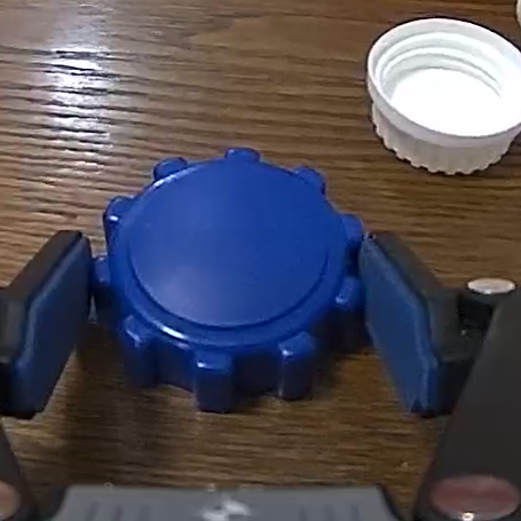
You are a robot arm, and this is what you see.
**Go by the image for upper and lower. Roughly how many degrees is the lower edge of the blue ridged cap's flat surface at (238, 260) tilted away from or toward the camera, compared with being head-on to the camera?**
toward the camera by 31°

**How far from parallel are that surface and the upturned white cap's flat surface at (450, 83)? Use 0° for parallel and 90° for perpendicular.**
6°

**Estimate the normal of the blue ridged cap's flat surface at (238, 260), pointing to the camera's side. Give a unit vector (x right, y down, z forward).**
[0.01, -0.52, -0.85]

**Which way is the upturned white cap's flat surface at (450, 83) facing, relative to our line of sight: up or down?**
up

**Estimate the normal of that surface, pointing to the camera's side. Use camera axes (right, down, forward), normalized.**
[-0.04, -0.44, -0.90]

